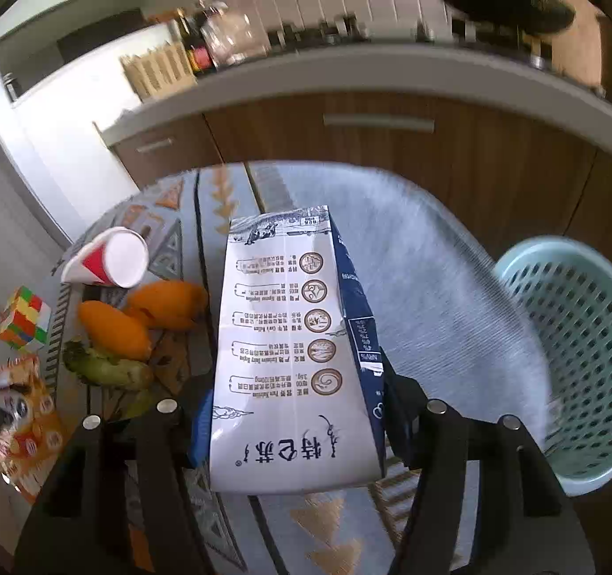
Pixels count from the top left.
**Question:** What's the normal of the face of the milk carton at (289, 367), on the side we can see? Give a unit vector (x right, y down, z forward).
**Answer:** [0.01, -0.55, -0.84]

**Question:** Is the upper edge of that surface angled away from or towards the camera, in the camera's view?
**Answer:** away from the camera

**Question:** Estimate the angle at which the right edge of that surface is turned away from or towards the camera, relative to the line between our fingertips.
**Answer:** 0°

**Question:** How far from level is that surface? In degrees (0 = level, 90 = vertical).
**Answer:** 10°

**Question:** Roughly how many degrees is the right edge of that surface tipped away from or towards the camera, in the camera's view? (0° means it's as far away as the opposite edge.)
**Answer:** 3° towards the camera

